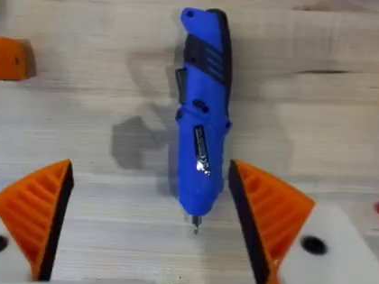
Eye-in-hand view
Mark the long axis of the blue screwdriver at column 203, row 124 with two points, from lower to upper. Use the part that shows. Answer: column 195, row 233 and column 210, row 8
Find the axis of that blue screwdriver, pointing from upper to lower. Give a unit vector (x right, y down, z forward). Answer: (-0.06, 0.99, 0.13)
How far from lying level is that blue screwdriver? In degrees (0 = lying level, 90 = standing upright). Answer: 3°.
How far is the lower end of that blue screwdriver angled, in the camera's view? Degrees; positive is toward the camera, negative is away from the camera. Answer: -5
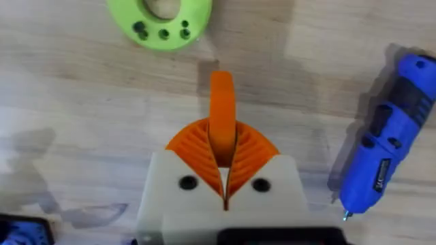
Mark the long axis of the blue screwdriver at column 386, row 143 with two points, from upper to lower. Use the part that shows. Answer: column 428, row 56 and column 348, row 222
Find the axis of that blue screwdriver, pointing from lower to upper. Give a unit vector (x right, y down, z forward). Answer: (0.11, -0.88, -0.46)
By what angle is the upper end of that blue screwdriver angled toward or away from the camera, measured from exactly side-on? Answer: 24° toward.
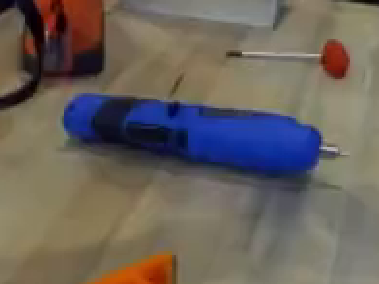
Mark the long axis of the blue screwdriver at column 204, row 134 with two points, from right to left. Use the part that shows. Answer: column 345, row 155 and column 64, row 112
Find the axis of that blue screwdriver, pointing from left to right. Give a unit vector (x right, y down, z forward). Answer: (0.96, 0.15, -0.22)
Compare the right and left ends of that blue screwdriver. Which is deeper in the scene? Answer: Left.
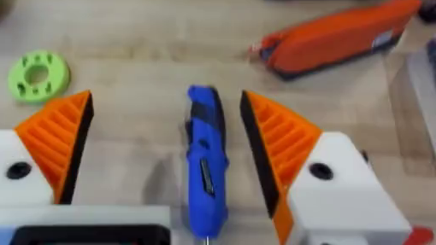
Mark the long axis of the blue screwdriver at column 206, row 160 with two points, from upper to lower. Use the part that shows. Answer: column 203, row 85 and column 209, row 243
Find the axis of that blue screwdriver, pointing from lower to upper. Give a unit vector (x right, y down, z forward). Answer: (-0.05, -0.94, 0.33)
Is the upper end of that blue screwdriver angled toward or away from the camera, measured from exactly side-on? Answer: Away.
